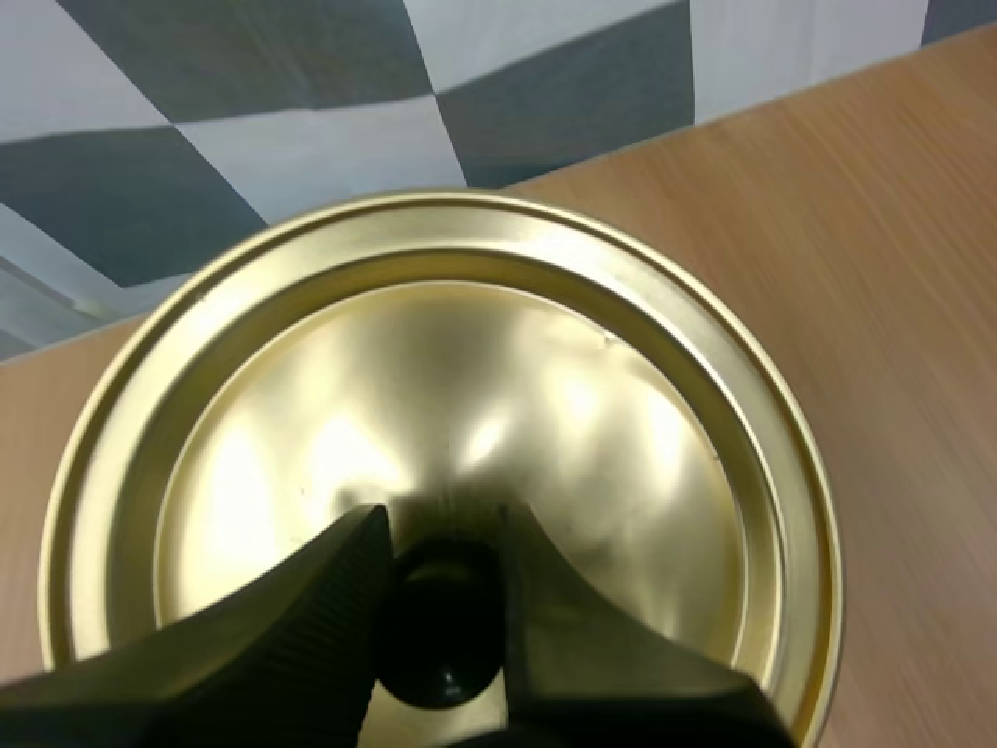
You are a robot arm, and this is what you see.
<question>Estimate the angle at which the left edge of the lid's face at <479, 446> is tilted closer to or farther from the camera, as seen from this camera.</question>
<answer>farther by 3°</answer>
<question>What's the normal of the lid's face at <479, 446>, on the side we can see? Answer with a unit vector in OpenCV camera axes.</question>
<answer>[-0.03, -0.09, -1.00]</answer>
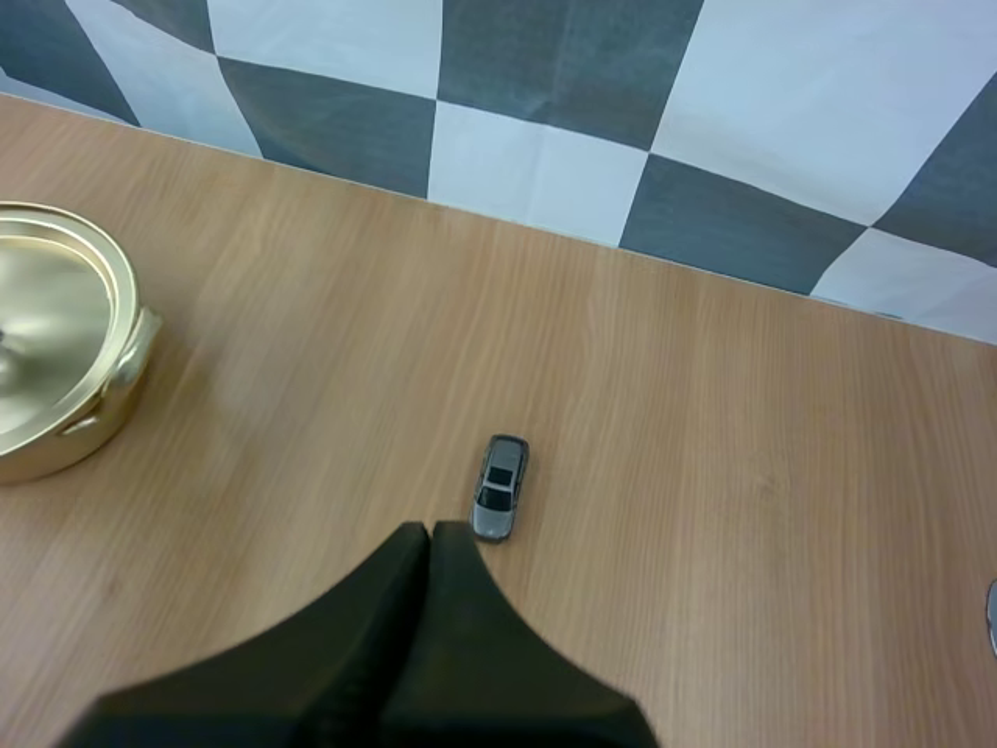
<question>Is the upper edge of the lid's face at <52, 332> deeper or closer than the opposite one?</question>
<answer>deeper</answer>
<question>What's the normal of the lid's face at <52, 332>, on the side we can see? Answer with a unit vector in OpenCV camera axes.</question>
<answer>[0.10, -0.51, -0.85]</answer>
